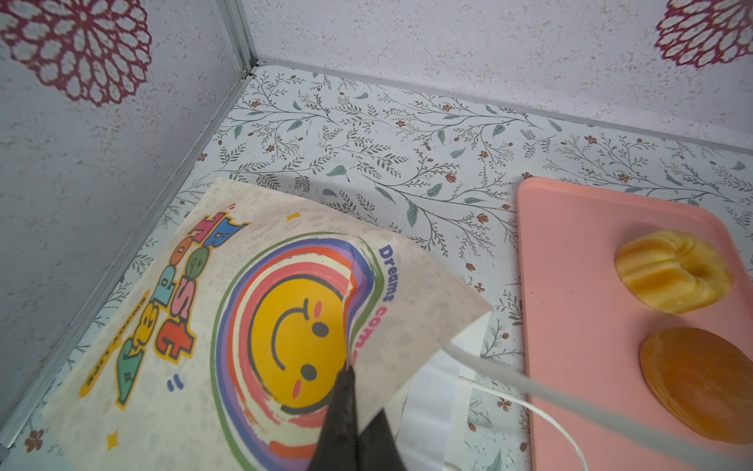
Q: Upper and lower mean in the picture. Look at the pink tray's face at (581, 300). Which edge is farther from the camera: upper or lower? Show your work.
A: Normal (right, down, forward): (0.07, -0.46, -0.89)
Result: Upper.
